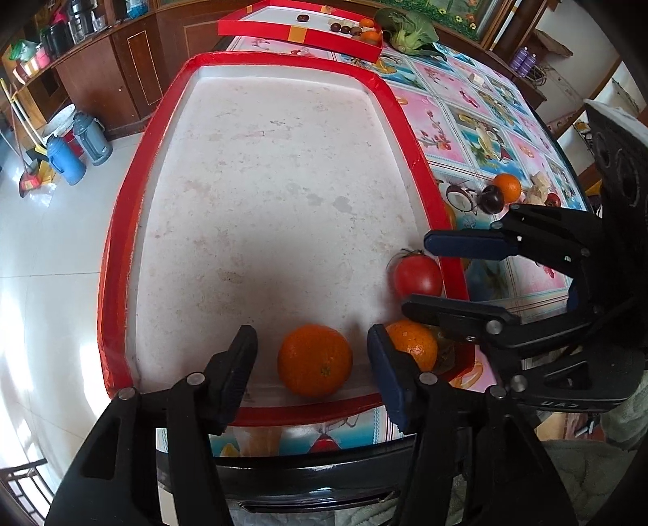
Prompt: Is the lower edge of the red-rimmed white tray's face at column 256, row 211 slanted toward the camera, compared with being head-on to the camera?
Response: yep

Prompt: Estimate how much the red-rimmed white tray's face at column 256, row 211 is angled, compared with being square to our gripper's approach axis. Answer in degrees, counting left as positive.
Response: -13

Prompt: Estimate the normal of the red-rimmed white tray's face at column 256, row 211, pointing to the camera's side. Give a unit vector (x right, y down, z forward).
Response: (0.25, -0.34, -0.91)

